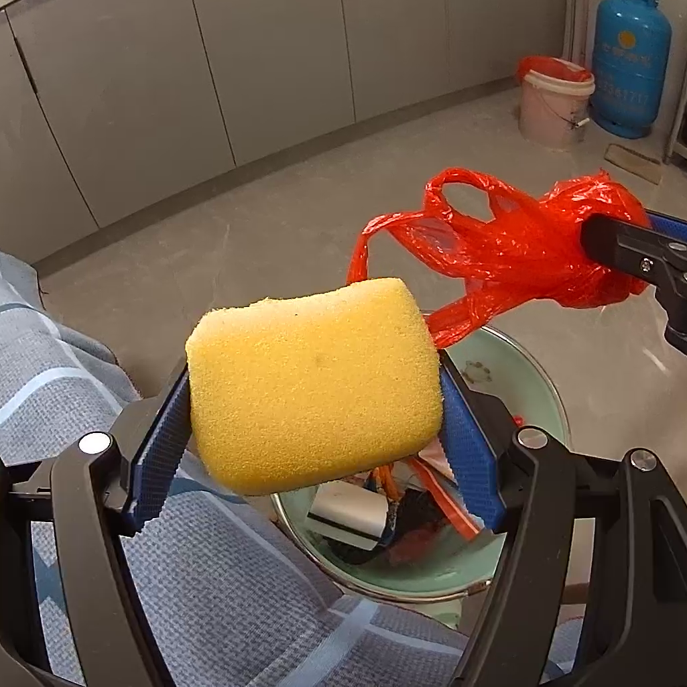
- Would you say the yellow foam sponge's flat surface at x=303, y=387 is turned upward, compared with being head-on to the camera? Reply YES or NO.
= YES
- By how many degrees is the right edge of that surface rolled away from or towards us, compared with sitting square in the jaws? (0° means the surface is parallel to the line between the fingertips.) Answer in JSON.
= {"direction": "none", "degrees": 0}
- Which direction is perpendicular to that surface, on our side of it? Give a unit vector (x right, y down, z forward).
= [0.09, -0.39, -0.92]
